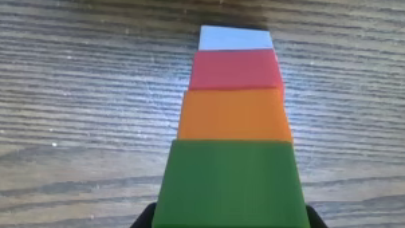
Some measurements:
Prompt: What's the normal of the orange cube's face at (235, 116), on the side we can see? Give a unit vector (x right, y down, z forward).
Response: x=-0.03, y=-0.82, z=-0.58

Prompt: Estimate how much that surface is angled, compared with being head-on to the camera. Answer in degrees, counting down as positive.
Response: -55

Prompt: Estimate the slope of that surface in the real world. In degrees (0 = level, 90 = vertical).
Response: 83°.

